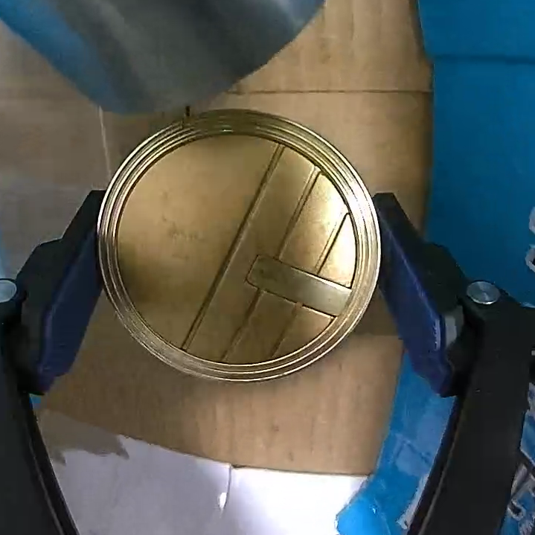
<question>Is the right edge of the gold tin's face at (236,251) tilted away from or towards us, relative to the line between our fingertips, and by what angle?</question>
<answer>5° towards</answer>
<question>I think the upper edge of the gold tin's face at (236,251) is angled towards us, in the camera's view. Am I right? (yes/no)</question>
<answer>Yes</answer>
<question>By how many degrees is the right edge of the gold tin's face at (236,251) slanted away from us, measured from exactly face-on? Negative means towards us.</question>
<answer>-4</answer>
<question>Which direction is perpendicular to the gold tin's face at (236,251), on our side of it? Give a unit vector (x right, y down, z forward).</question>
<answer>[0.00, 0.27, -0.96]</answer>
